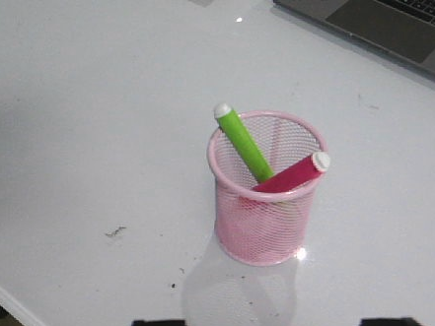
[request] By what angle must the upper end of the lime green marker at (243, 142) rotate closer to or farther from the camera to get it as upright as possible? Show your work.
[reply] Ends: upper (218, 105); lower (267, 179)
Axis, lower to upper (right, down, forward): (-0.53, -0.73, -0.42)
Up: (-0.01, -0.67, -0.74)
Result: Turn it closer to the camera by 15°.
